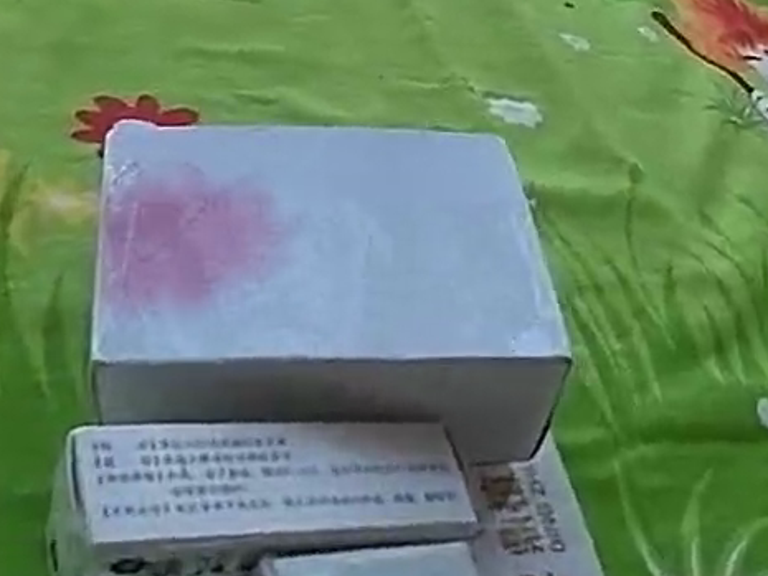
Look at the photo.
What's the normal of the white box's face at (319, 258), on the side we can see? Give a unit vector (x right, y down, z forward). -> (0.13, -0.64, -0.76)
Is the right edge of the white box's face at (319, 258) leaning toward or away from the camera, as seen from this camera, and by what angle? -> Away from the camera by 6 degrees
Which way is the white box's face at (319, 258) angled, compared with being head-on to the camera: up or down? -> Up
